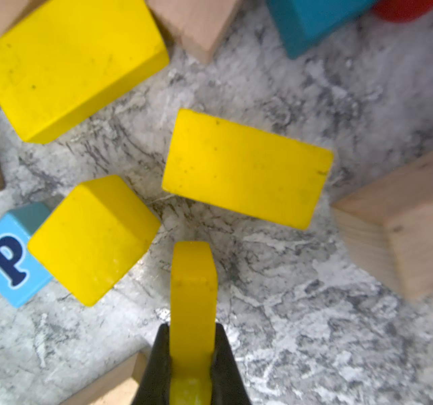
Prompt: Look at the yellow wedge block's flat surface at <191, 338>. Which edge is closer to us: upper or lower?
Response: upper

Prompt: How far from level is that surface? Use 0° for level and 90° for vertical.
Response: 3°

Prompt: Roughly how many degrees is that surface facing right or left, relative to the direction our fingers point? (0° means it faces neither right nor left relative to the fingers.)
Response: 0°

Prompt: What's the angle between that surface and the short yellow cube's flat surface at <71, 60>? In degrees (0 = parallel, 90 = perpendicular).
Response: 2°

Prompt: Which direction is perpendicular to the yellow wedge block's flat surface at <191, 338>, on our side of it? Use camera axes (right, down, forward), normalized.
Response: (0.14, 0.22, -0.97)

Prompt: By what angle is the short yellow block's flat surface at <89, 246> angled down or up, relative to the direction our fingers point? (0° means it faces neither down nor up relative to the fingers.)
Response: up by 15°

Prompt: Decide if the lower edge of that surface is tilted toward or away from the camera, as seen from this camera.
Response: away

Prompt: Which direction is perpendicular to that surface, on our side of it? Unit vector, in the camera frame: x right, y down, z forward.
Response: (0.08, 0.19, -0.98)

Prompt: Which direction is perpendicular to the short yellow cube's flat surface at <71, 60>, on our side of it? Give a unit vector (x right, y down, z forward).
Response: (0.11, 0.20, -0.97)

